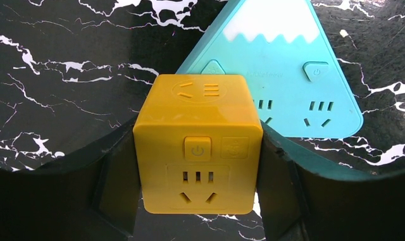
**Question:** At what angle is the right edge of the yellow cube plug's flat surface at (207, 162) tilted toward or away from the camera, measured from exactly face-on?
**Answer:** 0°.

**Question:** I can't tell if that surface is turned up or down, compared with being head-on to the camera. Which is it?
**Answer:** Down.

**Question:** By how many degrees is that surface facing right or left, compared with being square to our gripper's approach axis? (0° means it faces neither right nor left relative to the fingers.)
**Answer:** Left by 1°.

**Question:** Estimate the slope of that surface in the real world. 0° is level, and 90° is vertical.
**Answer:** 8°.

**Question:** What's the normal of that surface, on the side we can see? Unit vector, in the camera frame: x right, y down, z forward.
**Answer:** (-0.01, 0.54, -0.84)

